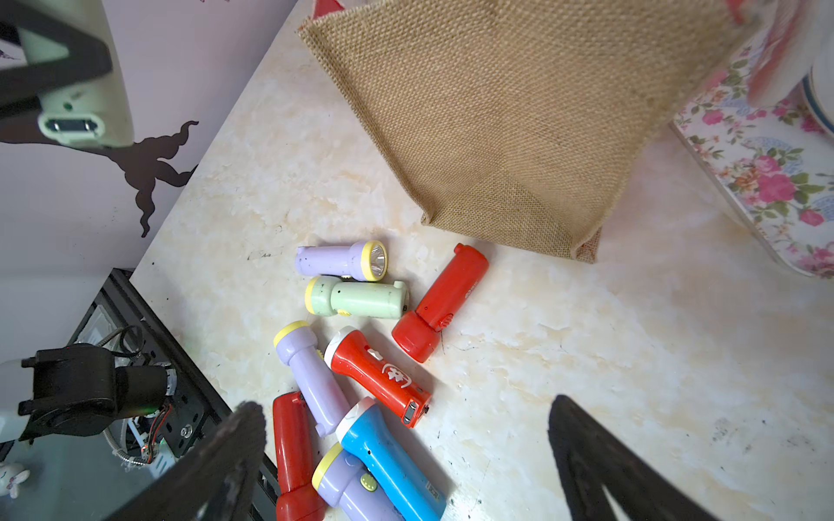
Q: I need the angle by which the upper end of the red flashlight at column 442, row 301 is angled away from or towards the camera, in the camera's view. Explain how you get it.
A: Ends: upper column 479, row 252; lower column 404, row 350
Axis, lower to upper (right, down, forward): (0.64, -0.76, 0.12)
Result: 5° away
